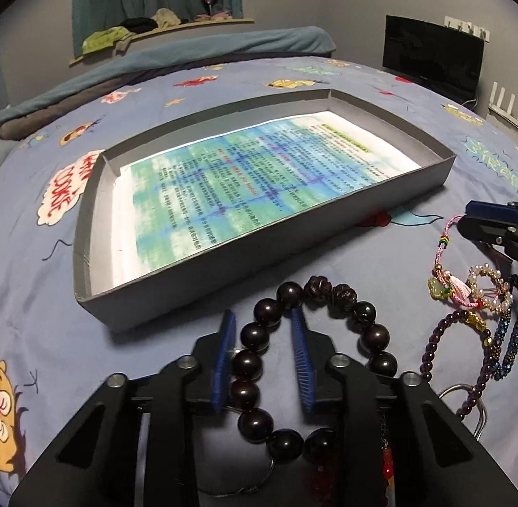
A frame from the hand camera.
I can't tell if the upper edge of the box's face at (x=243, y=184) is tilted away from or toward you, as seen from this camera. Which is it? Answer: away
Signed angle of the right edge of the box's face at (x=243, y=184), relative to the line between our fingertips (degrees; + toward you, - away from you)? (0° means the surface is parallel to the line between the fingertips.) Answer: 3
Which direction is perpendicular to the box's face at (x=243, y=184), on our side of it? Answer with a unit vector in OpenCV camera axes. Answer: (-0.06, -0.59, -0.80)
